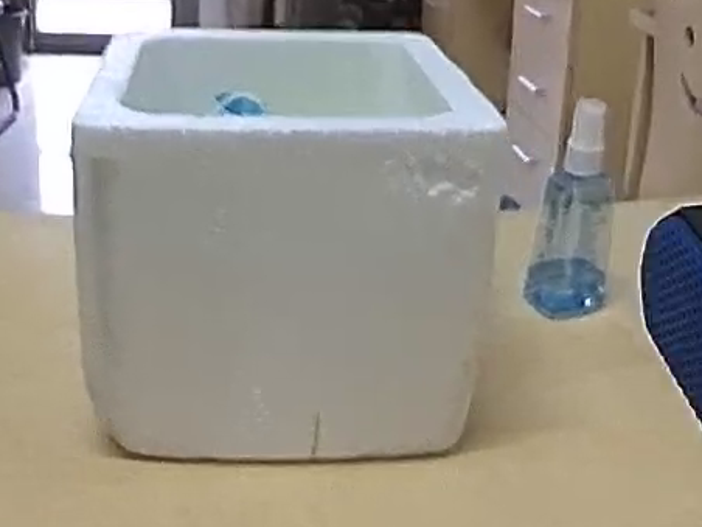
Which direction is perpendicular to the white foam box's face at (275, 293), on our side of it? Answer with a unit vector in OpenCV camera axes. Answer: (0.13, 0.45, -0.89)
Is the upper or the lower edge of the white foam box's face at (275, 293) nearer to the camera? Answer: Upper.
